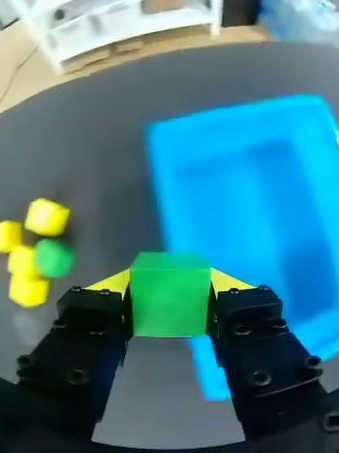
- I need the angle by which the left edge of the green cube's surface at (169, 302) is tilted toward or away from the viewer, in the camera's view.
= Away by 3°.
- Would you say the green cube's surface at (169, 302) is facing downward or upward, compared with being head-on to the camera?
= Down.
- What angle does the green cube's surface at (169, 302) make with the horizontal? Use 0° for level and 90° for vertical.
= 13°.
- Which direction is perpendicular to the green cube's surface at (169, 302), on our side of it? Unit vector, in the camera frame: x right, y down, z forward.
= (-0.05, 0.09, -0.99)
